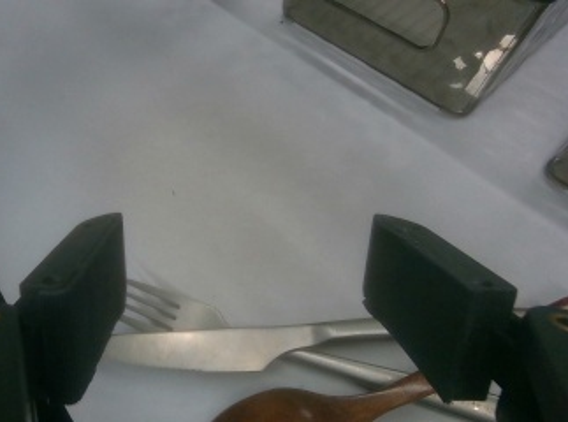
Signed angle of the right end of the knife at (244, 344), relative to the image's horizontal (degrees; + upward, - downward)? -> 6
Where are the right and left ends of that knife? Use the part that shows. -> (387, 328) and (104, 359)
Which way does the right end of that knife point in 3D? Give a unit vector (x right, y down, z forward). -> [0.98, -0.12, 0.18]
